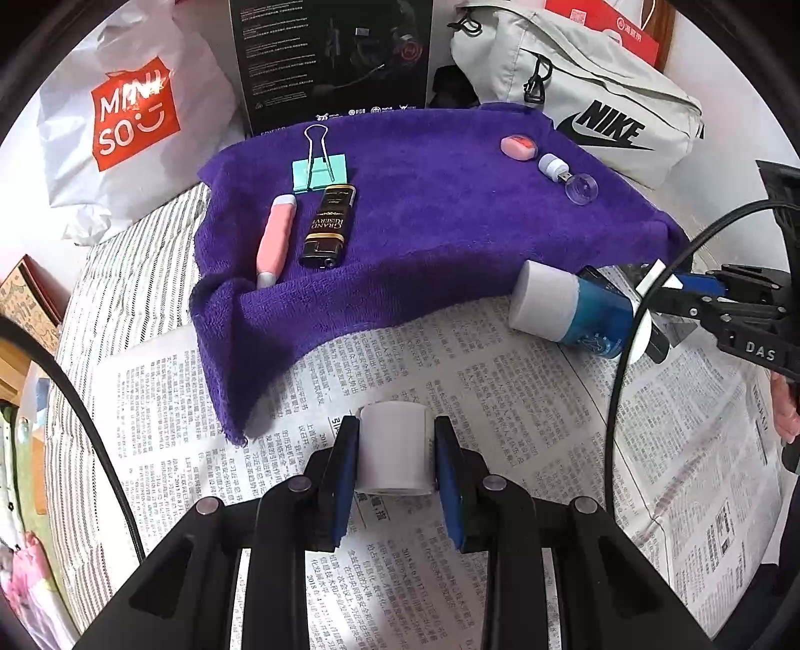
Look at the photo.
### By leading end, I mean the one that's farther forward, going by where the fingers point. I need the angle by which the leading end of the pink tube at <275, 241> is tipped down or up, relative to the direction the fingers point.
47 degrees up

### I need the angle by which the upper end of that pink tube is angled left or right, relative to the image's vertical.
14 degrees right

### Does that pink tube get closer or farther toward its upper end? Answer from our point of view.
farther

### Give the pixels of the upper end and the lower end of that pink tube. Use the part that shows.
<288, 194> and <264, 290>

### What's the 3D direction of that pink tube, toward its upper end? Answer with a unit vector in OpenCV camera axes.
x=-0.09, y=-0.85, z=0.52

